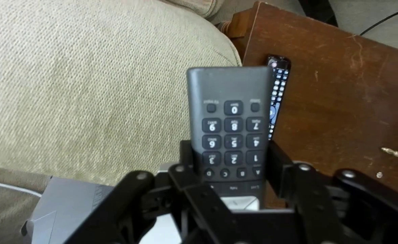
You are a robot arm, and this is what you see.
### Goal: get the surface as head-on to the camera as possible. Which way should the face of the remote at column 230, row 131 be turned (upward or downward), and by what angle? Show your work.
Normal (right, down, forward): x=0.06, y=0.22, z=-0.97
Result: turn it up by 15°

